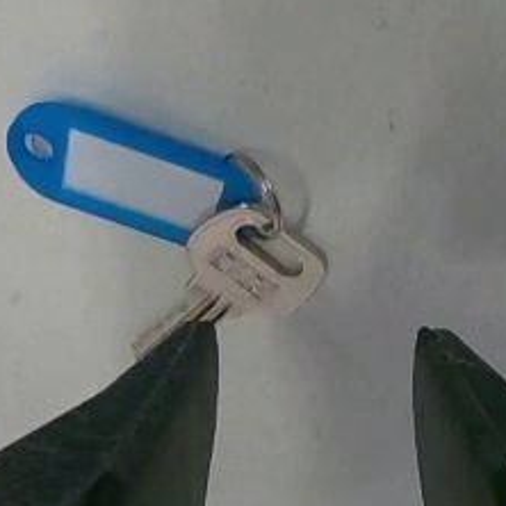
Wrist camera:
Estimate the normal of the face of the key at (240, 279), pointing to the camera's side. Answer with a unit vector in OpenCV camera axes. [-0.31, 0.55, -0.77]
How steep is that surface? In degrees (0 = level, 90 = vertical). 2 deg
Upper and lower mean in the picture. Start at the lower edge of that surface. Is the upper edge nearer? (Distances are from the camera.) yes
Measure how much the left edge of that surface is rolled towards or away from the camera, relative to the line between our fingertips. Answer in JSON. {"direction": "away", "degrees": 14}
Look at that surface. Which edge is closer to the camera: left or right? right
